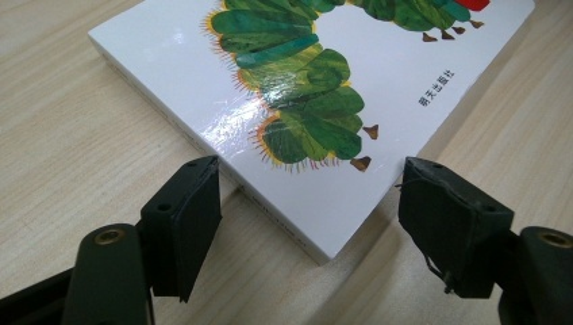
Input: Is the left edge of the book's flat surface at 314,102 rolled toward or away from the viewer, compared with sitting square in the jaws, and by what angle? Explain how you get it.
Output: Normal (right, down, forward): [0.11, -0.40, -0.91]
Line between the fingertips: [1.00, 0.00, 0.00]
Result: 6 degrees toward.
